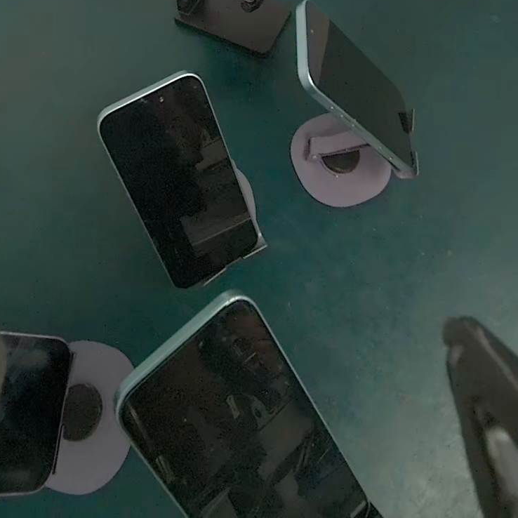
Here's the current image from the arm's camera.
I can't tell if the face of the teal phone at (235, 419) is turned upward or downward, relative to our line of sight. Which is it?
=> Down.
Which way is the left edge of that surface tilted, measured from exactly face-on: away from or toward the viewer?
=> Toward.
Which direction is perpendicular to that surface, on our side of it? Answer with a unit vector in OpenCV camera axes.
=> (0.43, 0.37, -0.82)
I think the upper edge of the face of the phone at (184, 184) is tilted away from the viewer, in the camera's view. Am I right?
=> No.
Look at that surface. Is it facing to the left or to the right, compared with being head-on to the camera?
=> Right.
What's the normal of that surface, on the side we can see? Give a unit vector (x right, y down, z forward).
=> (0.39, 0.59, -0.71)
